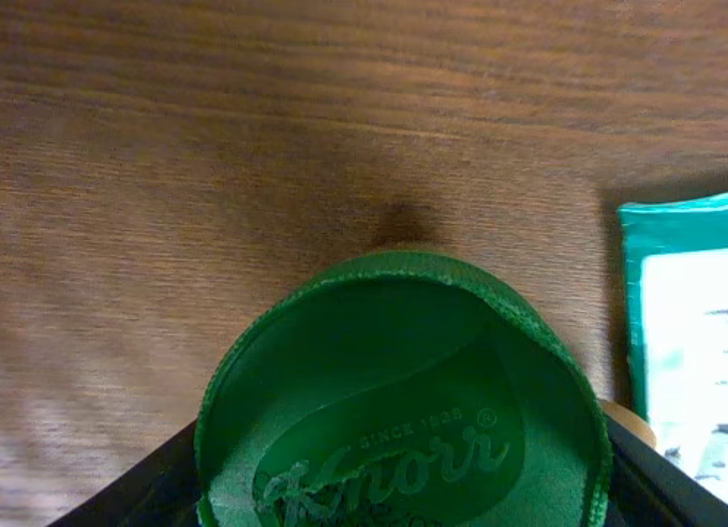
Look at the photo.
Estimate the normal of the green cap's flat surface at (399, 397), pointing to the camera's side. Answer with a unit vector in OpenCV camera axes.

x=-0.11, y=0.03, z=-0.99

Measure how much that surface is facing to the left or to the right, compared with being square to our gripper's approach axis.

2 degrees left

